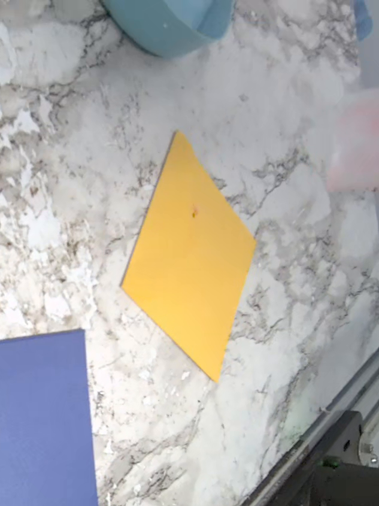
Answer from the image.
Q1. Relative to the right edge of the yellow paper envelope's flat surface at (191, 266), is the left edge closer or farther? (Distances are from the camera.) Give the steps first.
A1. Normal (right, down, forward): [0.85, -0.17, -0.50]
Result: closer

